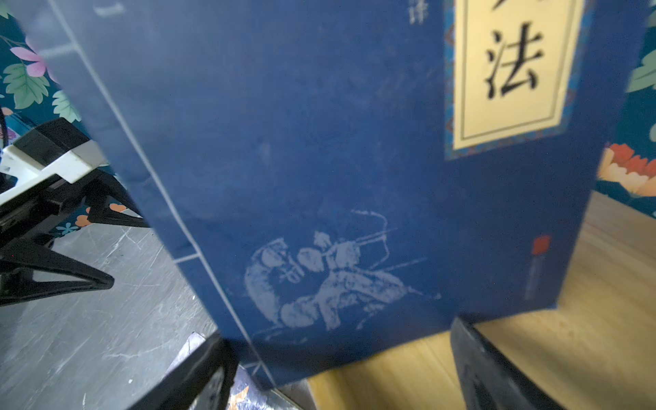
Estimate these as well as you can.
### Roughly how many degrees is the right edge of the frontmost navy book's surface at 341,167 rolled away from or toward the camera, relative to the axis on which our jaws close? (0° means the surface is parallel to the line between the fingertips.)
Away by 7 deg.

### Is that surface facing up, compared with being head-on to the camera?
No.

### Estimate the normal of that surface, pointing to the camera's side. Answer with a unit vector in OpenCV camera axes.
x=0.07, y=0.45, z=-0.89

